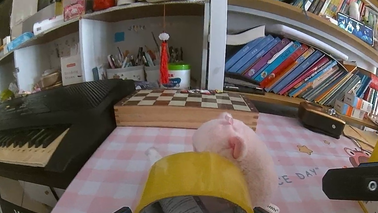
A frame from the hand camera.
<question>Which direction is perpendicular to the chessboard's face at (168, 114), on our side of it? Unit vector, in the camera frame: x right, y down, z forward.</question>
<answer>x=-0.08, y=0.20, z=-0.98</answer>
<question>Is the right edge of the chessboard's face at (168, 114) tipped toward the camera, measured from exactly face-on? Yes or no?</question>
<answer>yes</answer>
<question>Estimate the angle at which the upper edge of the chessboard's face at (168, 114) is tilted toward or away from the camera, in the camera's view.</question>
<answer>14° toward</answer>
